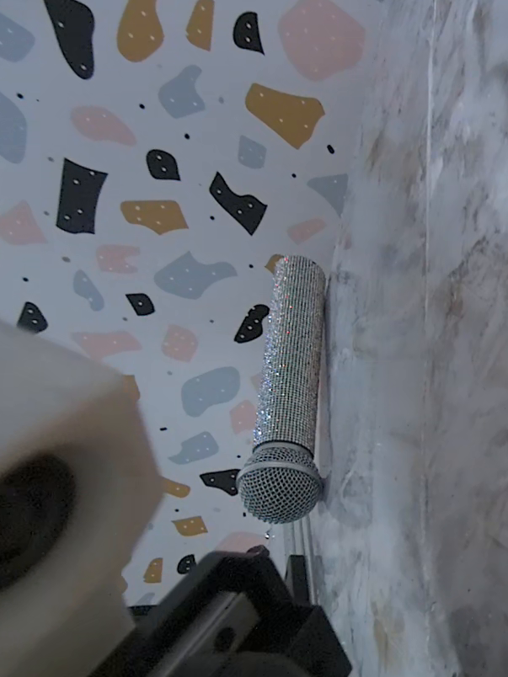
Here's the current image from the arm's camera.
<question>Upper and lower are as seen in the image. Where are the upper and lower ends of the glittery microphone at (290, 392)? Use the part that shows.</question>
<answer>(304, 257) and (276, 523)</answer>
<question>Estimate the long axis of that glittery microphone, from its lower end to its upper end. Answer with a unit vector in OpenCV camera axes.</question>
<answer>[0.14, -0.73, 0.67]</answer>
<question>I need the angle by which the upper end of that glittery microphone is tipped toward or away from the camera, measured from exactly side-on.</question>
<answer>Away from the camera by 40 degrees.</answer>
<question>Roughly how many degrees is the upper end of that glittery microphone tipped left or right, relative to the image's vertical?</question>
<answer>Right by 6 degrees.</answer>
